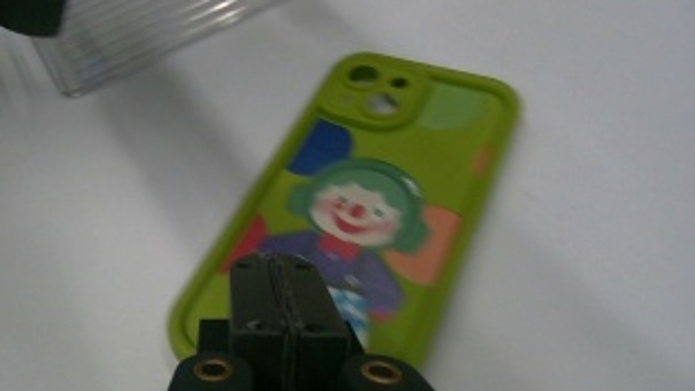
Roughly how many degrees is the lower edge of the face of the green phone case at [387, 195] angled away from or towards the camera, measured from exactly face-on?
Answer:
Towards the camera by 38 deg
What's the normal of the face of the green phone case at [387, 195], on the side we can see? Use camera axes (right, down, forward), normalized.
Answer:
x=0.04, y=-0.61, z=-0.79
